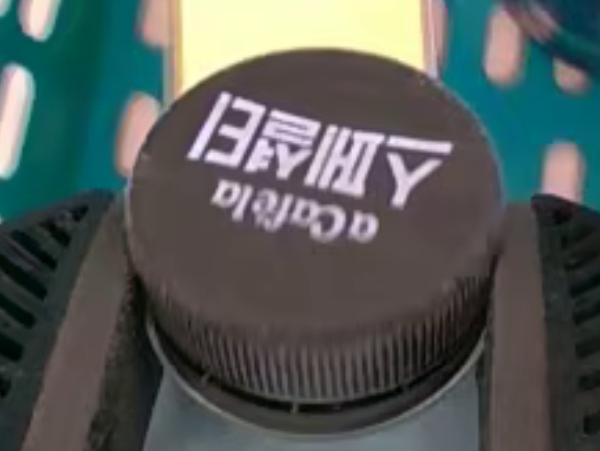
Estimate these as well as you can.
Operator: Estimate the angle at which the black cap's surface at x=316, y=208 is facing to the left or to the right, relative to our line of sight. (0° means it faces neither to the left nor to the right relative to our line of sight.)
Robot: 3 degrees to the left.
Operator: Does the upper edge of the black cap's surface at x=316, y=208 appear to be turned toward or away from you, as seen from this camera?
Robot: Away from me.
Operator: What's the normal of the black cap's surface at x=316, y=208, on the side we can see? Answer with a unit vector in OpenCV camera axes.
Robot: x=-0.06, y=-0.51, z=-0.86
